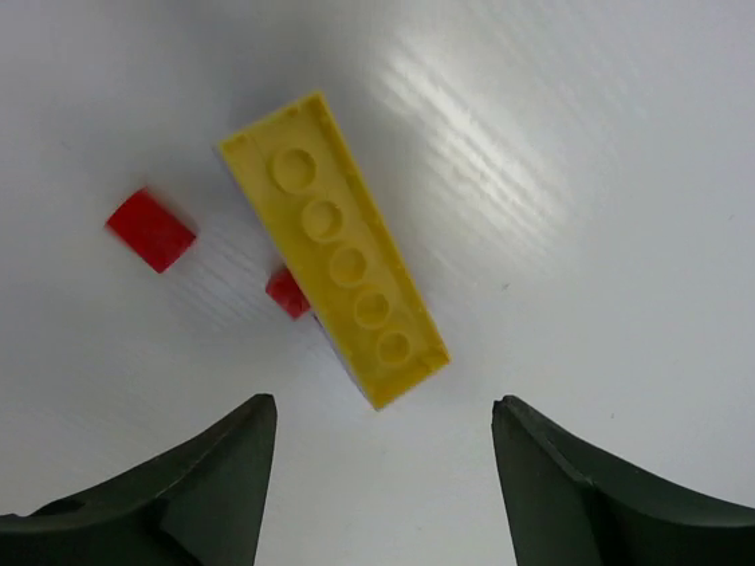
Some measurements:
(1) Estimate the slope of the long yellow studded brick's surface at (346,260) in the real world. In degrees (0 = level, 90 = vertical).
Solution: 6 degrees
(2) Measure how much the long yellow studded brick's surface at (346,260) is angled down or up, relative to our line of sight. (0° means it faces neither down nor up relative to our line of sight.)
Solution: Down by 17 degrees
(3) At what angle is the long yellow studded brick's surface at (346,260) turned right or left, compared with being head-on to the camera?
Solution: Right by 6 degrees
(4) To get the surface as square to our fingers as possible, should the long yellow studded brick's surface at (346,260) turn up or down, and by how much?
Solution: Turn it down by 25 degrees
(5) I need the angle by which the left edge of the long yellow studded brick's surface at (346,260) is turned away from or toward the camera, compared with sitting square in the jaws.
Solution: Toward by 10 degrees
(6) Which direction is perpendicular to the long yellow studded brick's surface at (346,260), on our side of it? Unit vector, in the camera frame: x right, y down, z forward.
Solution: (0.16, 0.32, -0.93)
